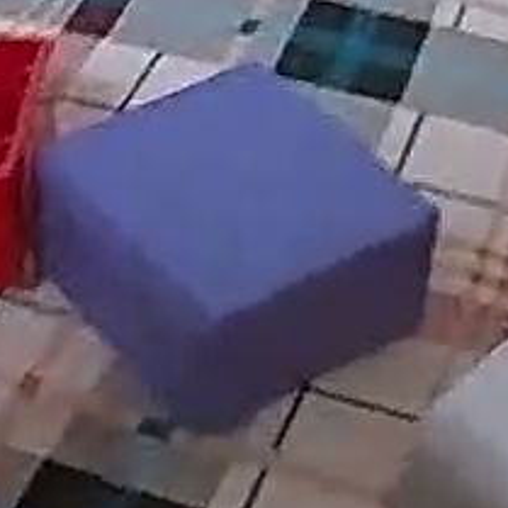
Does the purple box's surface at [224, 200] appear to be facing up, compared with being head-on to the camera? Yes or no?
yes

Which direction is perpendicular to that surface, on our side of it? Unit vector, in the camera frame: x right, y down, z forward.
(0.07, -0.74, -0.67)

